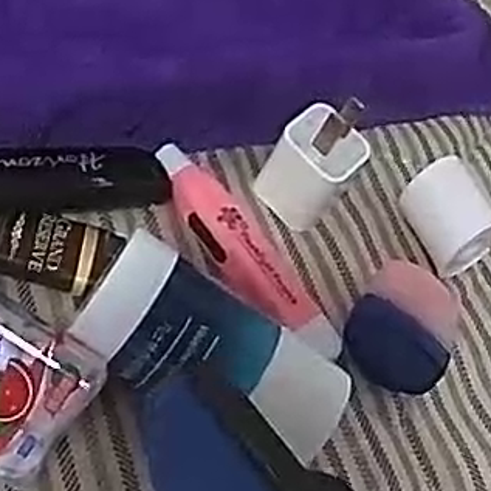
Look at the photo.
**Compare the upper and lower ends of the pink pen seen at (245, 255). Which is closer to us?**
The lower end

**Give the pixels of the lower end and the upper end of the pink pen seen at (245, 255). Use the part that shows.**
(334, 359) and (154, 154)

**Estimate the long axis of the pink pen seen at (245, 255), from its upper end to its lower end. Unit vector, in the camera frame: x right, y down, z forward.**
[0.66, 0.71, -0.25]

